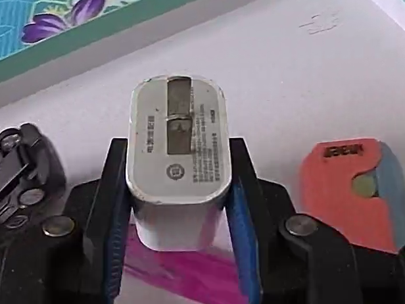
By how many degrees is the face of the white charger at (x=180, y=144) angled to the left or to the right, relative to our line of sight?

to the right by 1 deg

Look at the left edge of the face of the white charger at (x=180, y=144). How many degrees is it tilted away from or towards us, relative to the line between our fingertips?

0 deg

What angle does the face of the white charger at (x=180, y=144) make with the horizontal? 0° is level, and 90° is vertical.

9 deg

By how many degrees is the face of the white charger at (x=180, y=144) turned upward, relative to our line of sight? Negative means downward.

29

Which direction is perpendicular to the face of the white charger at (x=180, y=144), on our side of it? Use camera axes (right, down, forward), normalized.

x=0.06, y=-0.47, z=-0.88

